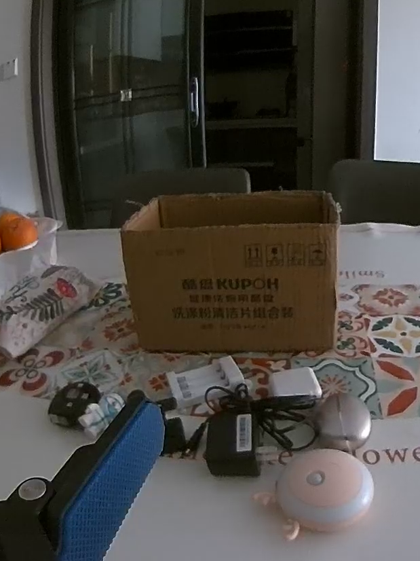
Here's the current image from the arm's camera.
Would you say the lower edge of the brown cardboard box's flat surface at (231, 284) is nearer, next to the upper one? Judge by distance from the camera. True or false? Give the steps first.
Normal (right, down, forward): (-0.17, 0.44, -0.88)
Result: false
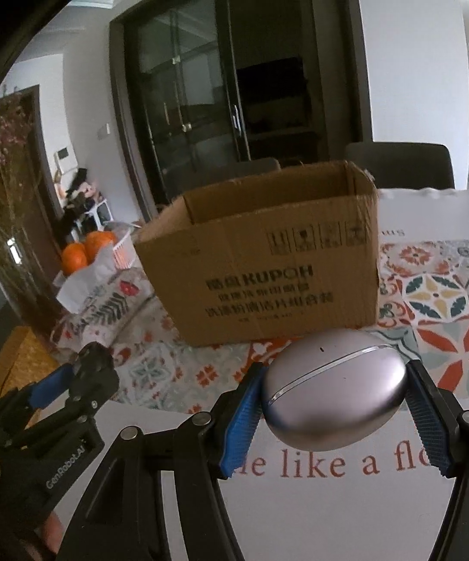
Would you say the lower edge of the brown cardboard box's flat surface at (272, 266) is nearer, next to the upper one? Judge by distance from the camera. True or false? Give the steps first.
Normal (right, down, forward): (-0.20, 0.60, -0.77)
Result: false
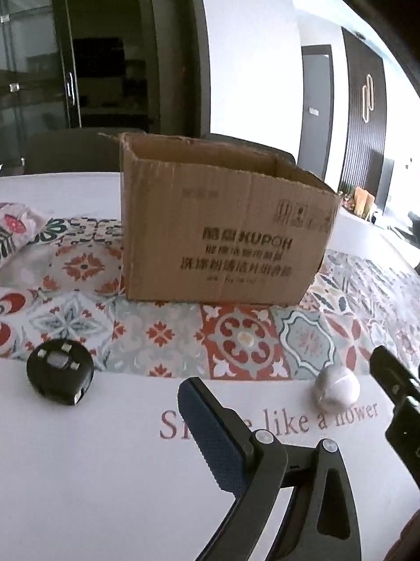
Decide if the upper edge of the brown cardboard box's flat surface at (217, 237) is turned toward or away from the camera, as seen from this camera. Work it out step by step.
Normal (right, down, forward): (0.24, 0.64, -0.73)
Result: toward
